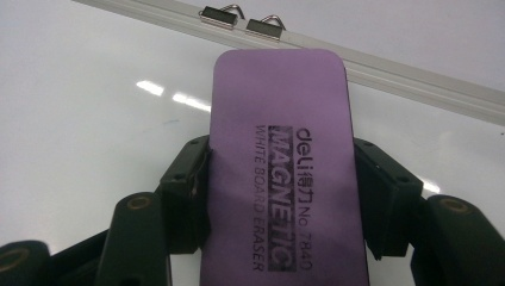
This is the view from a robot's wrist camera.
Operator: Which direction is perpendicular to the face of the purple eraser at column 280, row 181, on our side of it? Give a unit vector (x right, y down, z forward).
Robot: (-0.05, -0.26, -0.96)
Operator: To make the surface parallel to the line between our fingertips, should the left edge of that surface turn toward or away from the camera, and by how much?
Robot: turn it 3° toward the camera
